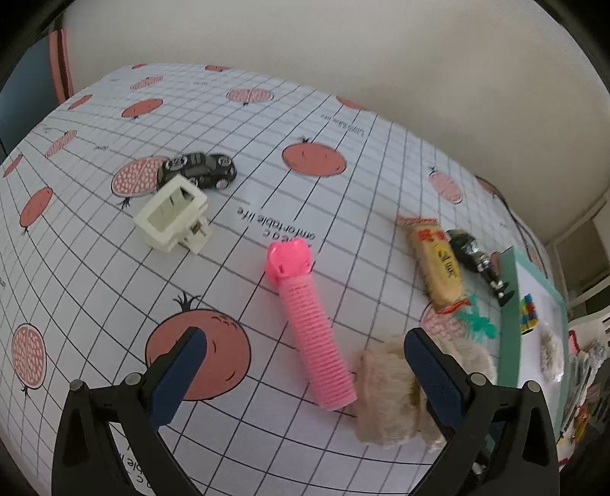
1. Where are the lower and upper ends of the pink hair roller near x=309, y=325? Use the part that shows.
x=338, y=408 and x=281, y=239
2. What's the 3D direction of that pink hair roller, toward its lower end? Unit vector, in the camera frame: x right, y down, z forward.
[0.32, 0.88, -0.36]
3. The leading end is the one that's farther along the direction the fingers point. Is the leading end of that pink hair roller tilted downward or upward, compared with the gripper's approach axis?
Up.
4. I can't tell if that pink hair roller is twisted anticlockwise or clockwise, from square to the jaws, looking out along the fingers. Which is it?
Anticlockwise.
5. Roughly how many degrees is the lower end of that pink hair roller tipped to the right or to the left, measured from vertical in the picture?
19 degrees right.
